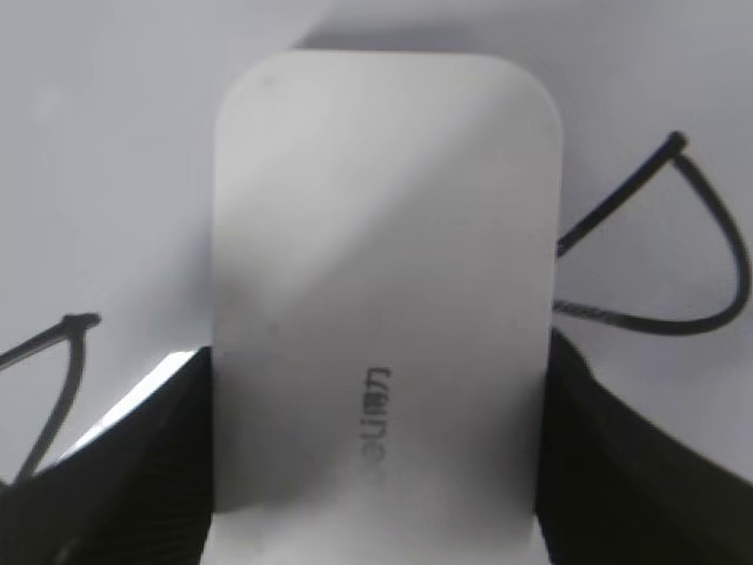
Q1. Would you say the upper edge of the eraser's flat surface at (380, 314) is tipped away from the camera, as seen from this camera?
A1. no

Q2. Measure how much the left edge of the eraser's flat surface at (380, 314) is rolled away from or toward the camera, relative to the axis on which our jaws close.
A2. 3 degrees away

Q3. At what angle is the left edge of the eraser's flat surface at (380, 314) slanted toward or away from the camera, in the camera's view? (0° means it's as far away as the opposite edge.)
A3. 1 degree away

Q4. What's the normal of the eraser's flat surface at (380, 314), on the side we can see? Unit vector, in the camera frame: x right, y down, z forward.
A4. x=-0.03, y=0.12, z=-0.99

